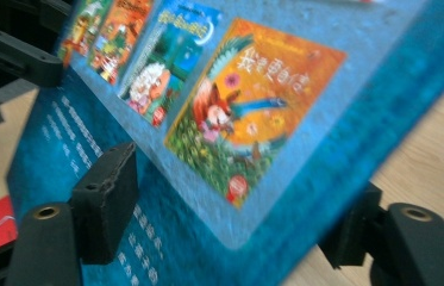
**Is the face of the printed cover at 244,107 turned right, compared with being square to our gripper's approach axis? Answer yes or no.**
No

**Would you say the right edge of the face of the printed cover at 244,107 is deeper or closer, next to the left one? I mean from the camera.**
Closer

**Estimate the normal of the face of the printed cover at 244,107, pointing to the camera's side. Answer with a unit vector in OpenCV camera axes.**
(-0.46, -0.20, -0.86)

